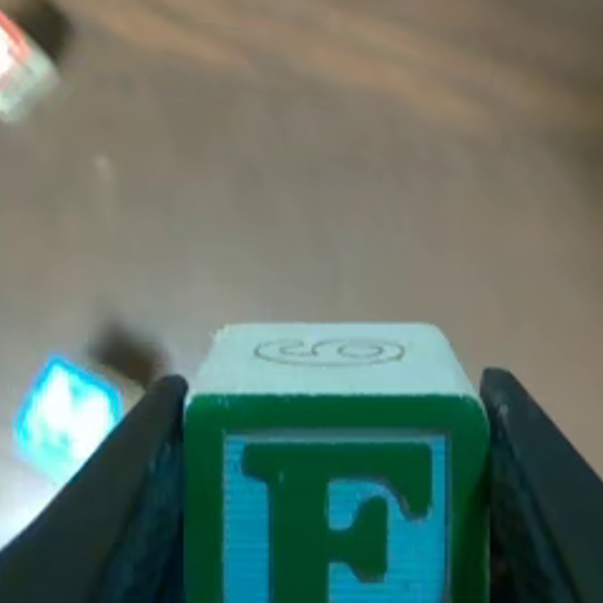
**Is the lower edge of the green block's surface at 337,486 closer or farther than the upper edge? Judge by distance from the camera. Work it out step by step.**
Normal (right, down, forward): [0.01, 0.12, -0.99]
Result: farther

